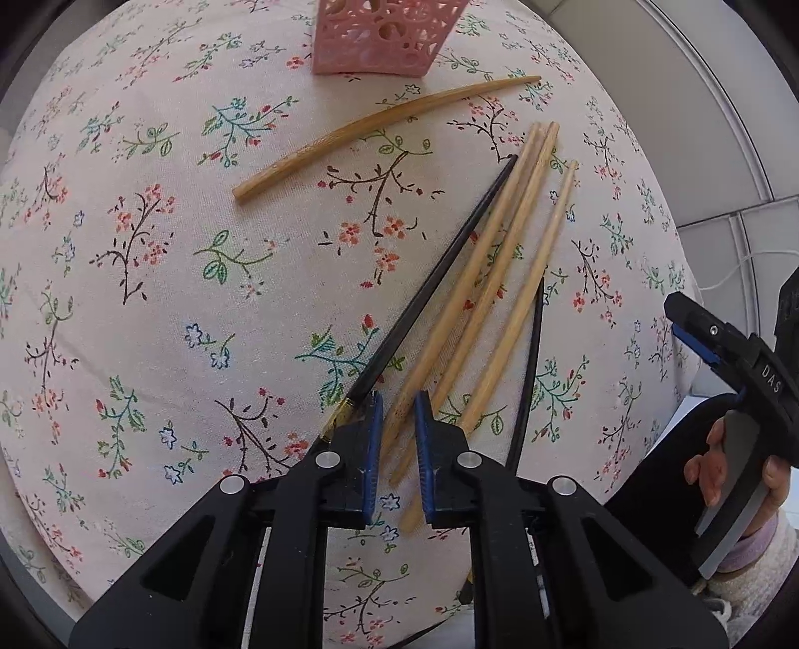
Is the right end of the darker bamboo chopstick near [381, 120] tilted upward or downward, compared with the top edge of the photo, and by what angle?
22 deg up
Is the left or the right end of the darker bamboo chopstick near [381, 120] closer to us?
Left
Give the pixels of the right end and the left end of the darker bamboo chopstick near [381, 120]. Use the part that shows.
[541, 78] and [235, 199]
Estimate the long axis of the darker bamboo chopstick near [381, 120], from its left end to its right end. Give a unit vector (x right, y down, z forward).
(0.76, -0.61, 0.25)
